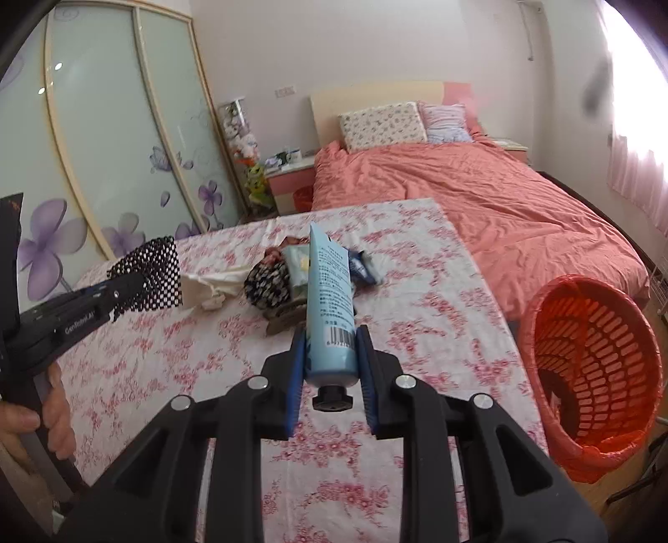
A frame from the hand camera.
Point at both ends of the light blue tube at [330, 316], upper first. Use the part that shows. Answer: [327, 222] and [333, 410]
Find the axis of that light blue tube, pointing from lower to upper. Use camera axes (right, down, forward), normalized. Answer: x=-0.03, y=-0.73, z=0.68
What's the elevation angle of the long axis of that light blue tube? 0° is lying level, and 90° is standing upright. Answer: 9 degrees.
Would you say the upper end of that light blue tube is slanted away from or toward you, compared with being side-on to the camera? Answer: Away from me.
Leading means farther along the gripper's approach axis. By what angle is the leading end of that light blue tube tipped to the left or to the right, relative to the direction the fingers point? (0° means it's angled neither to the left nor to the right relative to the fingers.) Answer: To the left by 2 degrees.
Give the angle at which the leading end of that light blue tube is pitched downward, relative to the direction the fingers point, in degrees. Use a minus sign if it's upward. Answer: -33
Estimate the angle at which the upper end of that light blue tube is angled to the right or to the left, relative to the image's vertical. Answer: To the left by 2 degrees.
